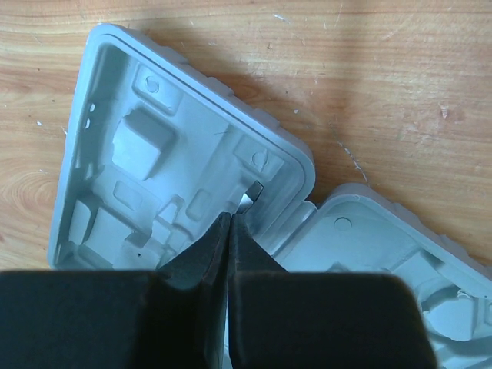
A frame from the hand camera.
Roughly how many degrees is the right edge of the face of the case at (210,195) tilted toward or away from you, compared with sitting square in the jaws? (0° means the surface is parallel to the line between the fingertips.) toward me by 19°
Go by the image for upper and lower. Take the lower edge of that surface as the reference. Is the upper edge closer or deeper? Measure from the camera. closer
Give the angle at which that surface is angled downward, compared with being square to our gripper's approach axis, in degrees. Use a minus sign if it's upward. -24
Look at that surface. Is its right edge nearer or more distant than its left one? nearer
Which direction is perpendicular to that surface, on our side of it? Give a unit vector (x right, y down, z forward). (-0.32, 0.41, -0.86)
